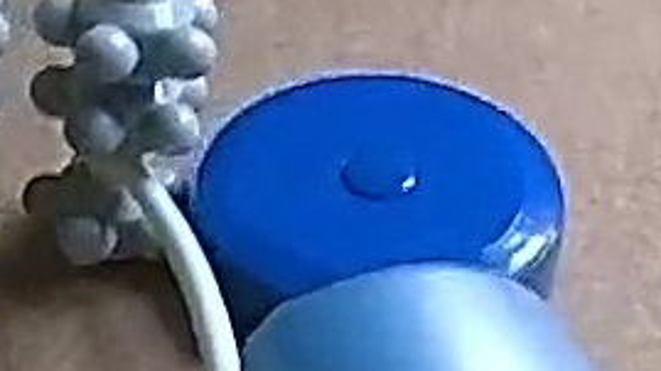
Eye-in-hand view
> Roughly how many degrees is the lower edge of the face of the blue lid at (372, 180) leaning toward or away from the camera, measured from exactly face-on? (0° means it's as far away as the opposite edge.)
46° toward the camera.
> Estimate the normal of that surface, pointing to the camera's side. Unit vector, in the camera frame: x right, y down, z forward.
x=-0.01, y=-0.72, z=-0.70
